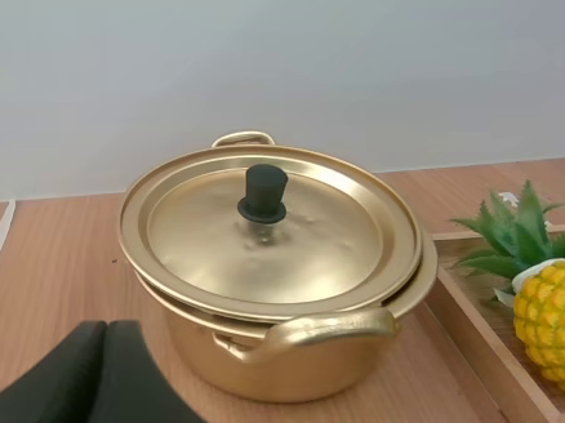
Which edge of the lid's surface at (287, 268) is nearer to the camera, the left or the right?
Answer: left
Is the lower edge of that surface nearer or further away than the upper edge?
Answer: nearer
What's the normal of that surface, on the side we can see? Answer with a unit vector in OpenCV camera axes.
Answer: x=0.09, y=-0.83, z=-0.55
